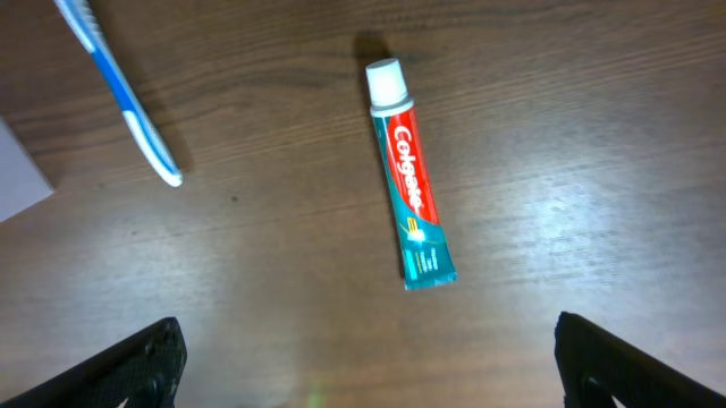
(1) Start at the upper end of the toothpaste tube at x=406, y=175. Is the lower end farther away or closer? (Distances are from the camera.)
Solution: farther away
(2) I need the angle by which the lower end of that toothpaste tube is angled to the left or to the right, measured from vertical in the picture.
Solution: right by 12 deg
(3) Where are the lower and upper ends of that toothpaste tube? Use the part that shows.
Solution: x=430, y=287 and x=382, y=60
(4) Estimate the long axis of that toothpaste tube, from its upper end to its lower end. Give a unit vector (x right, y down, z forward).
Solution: (0.25, 0.82, 0.51)
